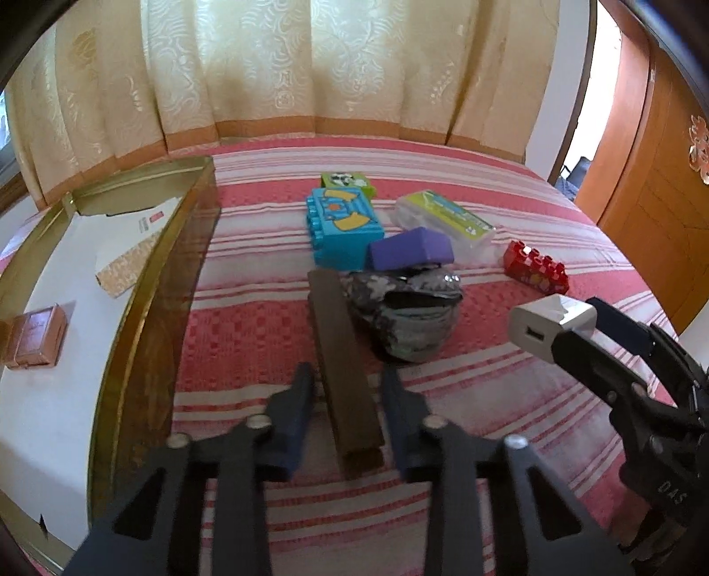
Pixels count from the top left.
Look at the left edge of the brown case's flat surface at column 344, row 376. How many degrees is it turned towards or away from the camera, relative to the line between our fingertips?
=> towards by 5 degrees
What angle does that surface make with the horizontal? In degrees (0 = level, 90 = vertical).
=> 1 degree
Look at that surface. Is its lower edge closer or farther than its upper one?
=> closer
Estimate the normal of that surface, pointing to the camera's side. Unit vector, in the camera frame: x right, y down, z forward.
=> [0.12, -0.67, -0.73]
